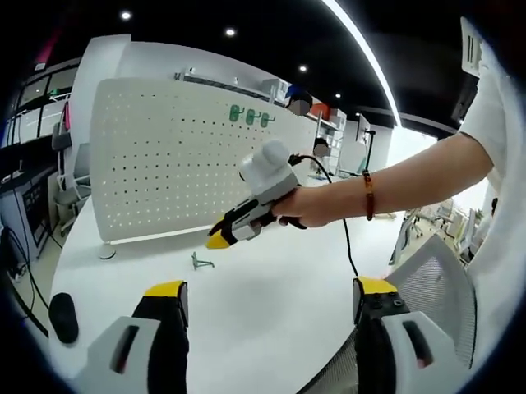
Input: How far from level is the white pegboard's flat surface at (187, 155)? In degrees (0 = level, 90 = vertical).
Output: 90 deg
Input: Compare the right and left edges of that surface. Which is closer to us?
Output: The left edge
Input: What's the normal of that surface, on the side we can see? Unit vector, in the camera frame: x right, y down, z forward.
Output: (0.63, 0.33, -0.70)
